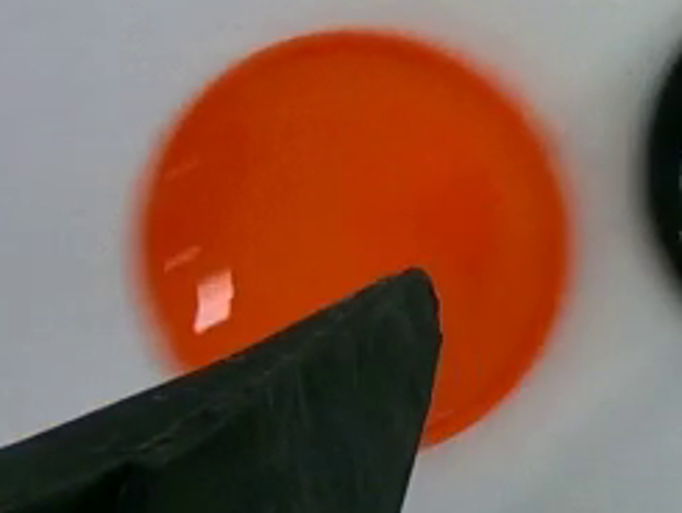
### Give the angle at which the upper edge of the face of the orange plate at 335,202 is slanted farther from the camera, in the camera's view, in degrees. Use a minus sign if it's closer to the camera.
0

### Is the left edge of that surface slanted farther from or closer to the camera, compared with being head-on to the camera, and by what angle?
18 degrees farther from the camera

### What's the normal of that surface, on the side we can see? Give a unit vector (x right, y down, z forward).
(-0.30, 0.05, -0.95)

